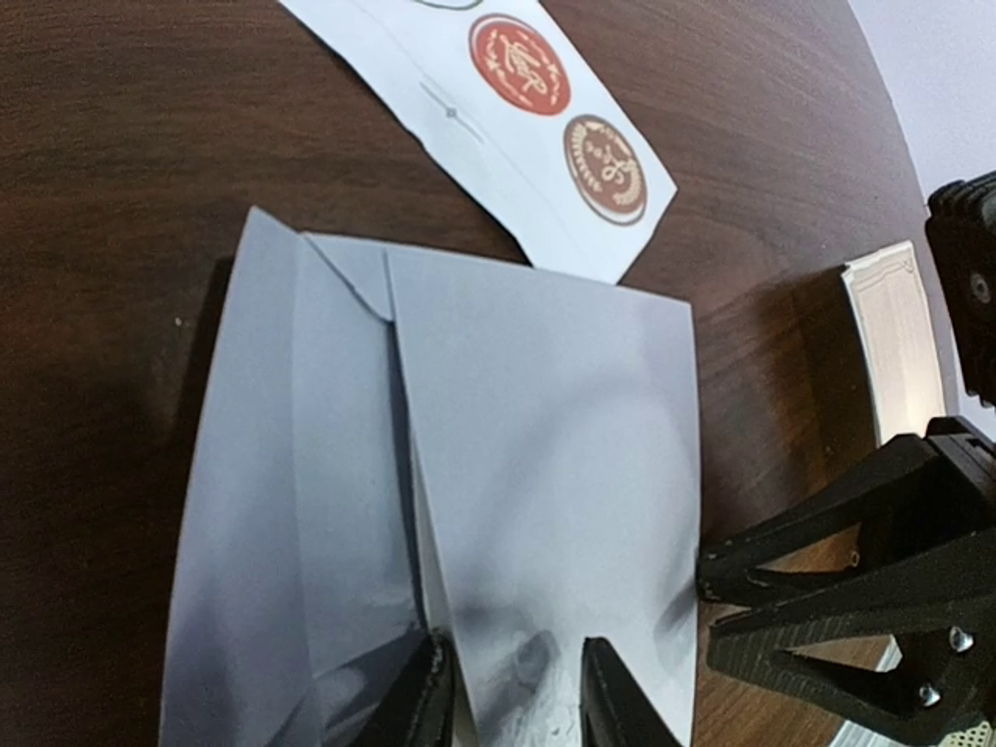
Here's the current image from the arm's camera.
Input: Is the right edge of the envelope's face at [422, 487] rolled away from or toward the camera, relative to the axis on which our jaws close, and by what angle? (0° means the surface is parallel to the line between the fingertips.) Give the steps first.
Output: Normal (right, down, forward): x=0.55, y=-0.11, z=-0.83
Line between the fingertips: x=1.00, y=0.00, z=-0.04
Result: Away from the camera by 35 degrees.
